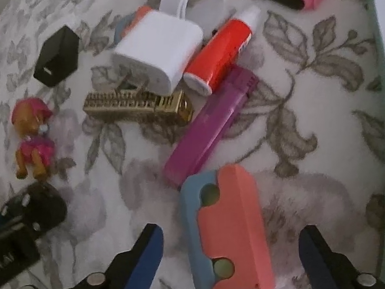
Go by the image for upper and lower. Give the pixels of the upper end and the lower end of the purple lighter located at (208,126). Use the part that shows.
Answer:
(248,69) and (170,183)
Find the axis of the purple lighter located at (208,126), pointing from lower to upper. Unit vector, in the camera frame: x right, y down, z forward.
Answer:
x=0.56, y=-0.83, z=0.02
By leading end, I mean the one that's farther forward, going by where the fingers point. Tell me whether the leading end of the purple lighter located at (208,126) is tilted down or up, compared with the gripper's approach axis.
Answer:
up
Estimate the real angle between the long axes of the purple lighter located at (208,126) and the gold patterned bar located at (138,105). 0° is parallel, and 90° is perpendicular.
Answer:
65°
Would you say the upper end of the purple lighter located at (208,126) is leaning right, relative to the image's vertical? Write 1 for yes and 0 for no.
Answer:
1
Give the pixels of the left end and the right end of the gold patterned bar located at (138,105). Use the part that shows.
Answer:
(83,106) and (193,107)
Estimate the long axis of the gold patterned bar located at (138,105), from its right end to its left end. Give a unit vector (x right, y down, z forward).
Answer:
x=-0.91, y=-0.09, z=0.41
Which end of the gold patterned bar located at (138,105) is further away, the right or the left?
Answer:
the left end
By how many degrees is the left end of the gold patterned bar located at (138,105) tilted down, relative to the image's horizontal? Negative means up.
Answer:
-1
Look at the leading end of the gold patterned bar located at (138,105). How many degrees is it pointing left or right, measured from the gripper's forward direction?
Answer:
left by 73°
